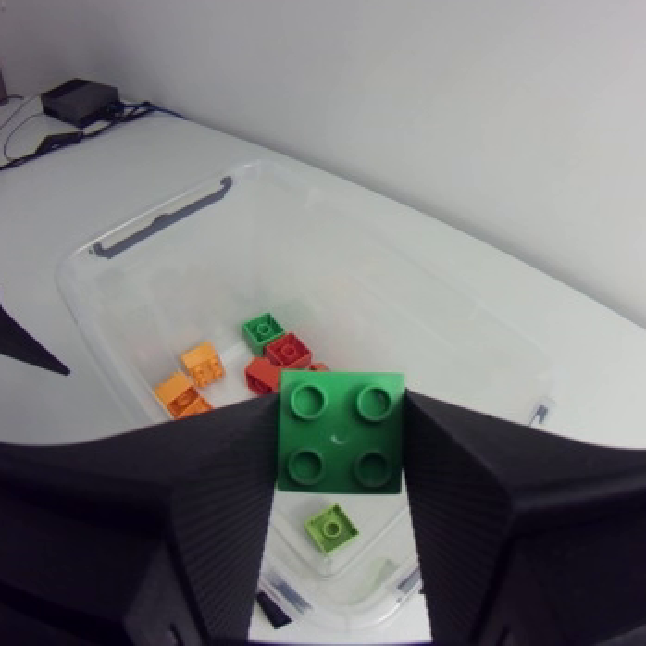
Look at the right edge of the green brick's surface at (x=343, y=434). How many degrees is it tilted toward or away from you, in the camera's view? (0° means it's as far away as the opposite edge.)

0°.

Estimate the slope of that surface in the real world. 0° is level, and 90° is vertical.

33°.

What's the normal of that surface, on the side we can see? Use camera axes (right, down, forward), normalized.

[-0.05, -0.09, -0.99]

